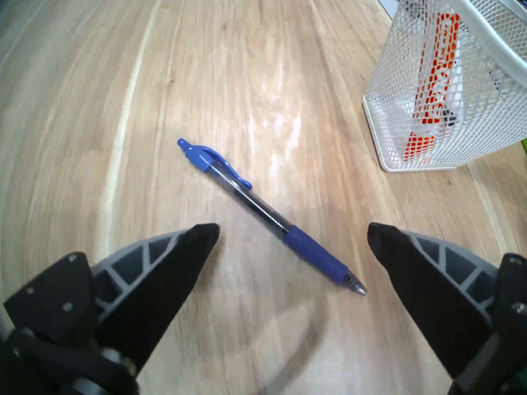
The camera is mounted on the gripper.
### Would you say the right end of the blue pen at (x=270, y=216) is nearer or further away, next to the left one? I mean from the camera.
Nearer.

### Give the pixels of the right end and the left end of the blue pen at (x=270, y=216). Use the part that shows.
(x=364, y=295) and (x=181, y=137)

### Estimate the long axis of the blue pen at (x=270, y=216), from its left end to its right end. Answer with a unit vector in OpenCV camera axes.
(0.74, 0.64, -0.20)

